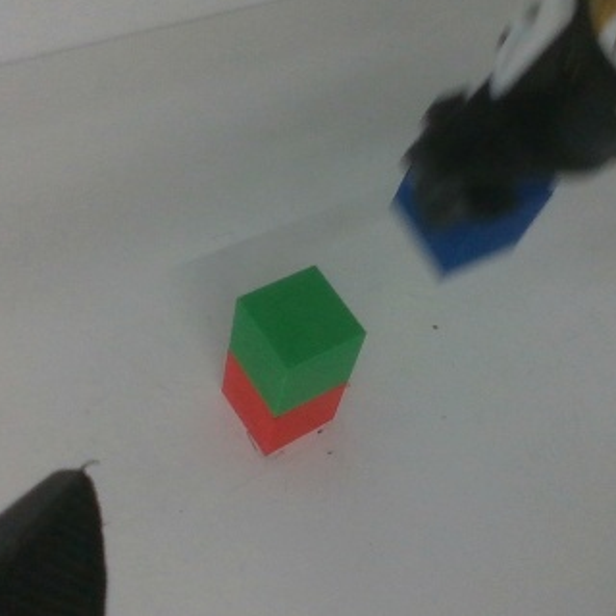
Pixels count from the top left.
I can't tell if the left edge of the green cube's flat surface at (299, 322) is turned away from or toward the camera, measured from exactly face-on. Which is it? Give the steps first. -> Normal (right, down, forward): (0.18, -0.51, -0.85)
Result: toward
